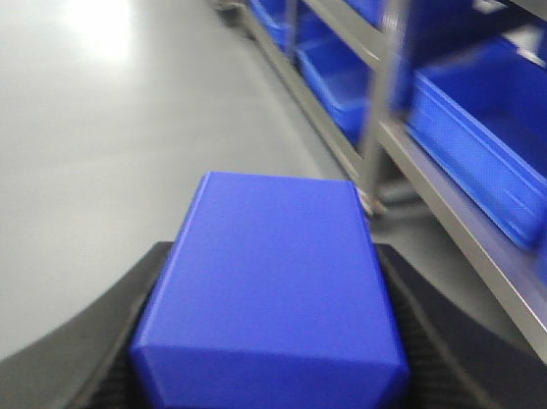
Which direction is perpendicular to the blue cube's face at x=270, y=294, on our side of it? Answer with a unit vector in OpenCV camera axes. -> x=0.05, y=-0.84, z=-0.53
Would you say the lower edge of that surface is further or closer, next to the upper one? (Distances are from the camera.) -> closer
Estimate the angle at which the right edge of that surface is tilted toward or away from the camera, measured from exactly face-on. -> 4° away from the camera
